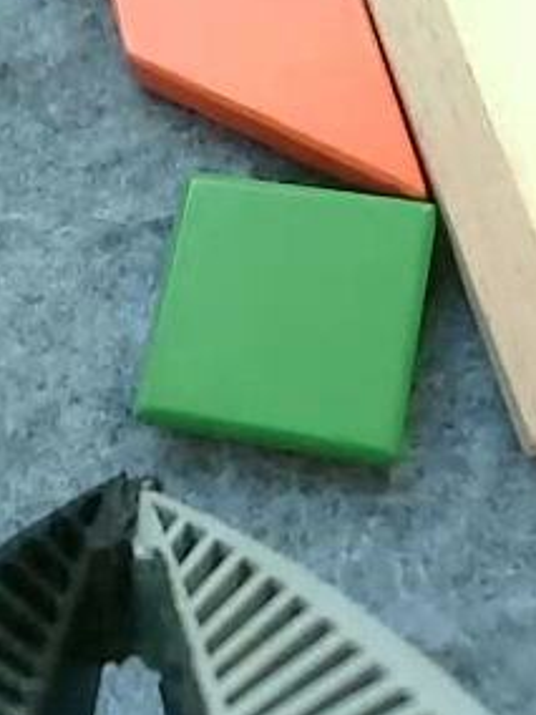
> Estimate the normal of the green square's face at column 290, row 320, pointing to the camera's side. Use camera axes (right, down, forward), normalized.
(-0.09, -0.26, -0.96)
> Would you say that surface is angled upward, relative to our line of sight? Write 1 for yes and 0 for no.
1
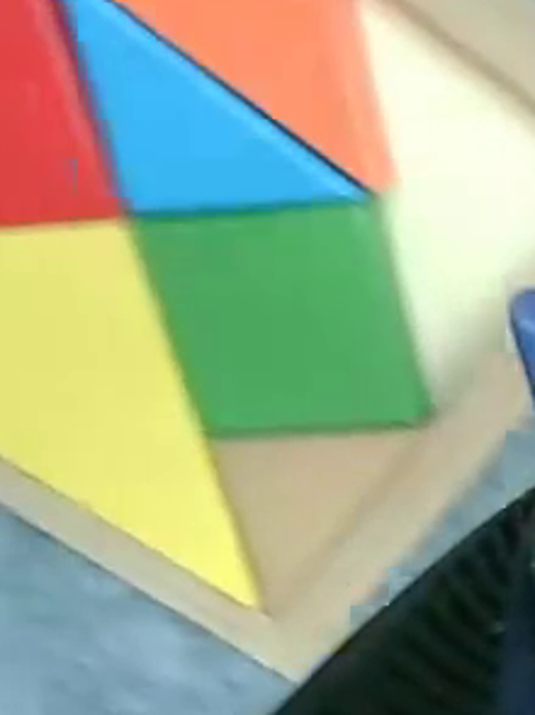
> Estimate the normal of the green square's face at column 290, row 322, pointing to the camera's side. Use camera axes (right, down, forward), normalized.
(-0.36, 0.43, -0.83)
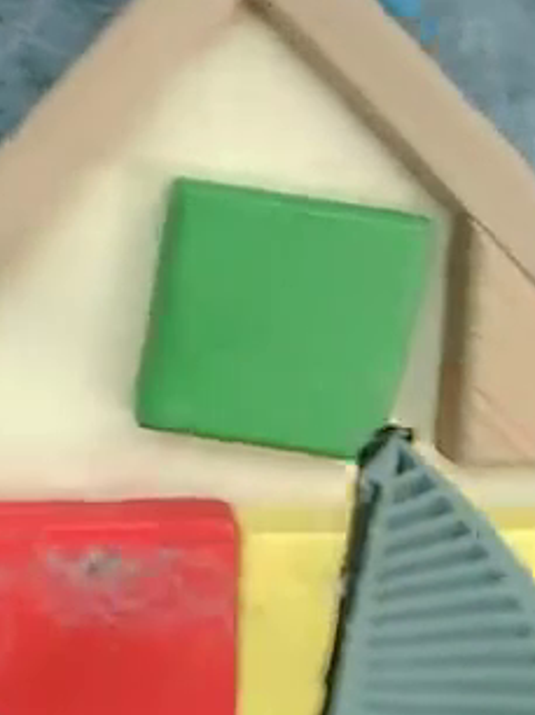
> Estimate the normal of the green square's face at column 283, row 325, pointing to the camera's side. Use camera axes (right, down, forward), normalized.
(0.21, 0.25, -0.95)
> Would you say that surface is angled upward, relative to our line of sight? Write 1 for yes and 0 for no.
0
